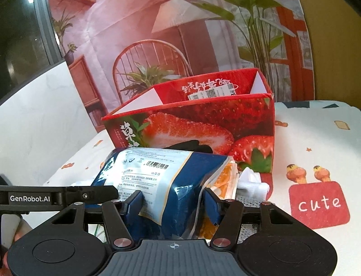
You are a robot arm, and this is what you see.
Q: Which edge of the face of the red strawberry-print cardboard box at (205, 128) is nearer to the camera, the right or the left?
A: right
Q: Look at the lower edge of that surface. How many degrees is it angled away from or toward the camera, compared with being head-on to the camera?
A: 30 degrees away
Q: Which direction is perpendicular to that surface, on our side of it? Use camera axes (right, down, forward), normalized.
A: [-0.36, 0.53, -0.77]
